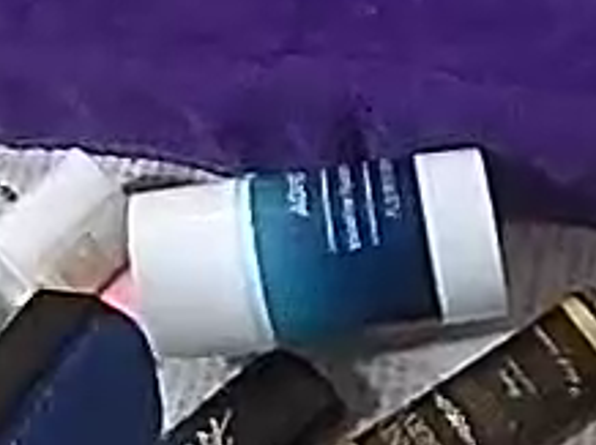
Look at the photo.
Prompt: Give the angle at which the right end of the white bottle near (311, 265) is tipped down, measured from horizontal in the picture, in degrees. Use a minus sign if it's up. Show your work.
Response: Ends: right (504, 244); left (118, 282)
Result: -6

